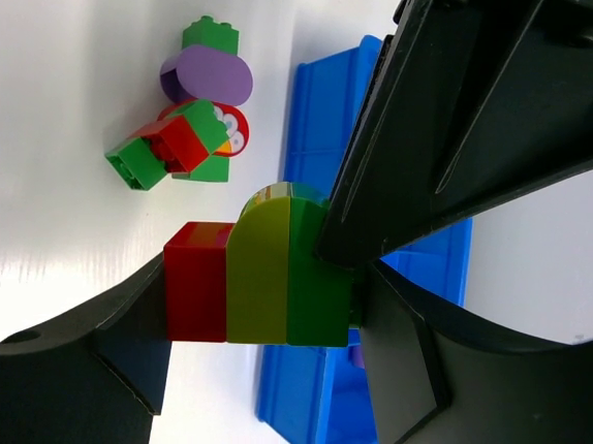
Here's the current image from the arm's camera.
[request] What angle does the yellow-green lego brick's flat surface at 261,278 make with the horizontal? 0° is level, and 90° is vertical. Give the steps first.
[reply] Normal (right, down, forward): [-0.02, 0.24, -0.97]
Up: [0.65, 0.09, -0.76]
Result: 42°.
